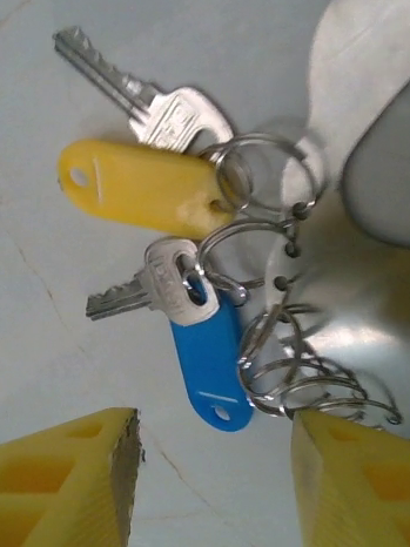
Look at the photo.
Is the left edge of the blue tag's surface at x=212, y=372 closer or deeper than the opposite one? Deeper
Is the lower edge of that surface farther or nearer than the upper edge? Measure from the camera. Farther
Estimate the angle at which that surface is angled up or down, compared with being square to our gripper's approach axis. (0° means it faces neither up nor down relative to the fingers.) 0°
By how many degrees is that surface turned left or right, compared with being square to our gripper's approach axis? Left by 23°
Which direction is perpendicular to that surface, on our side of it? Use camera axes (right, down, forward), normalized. x=-0.41, y=0.43, z=-0.81
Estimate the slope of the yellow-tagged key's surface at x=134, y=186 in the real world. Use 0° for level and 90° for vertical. 8°
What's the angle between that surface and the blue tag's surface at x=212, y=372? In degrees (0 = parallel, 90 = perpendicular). 7°
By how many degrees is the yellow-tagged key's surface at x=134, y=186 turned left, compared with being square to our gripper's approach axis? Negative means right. 23
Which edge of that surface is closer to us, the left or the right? The right edge
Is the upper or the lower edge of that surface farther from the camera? The lower edge
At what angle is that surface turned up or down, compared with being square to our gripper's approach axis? Up by 8°
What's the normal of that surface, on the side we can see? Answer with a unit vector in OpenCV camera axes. x=-0.40, y=0.31, z=-0.86
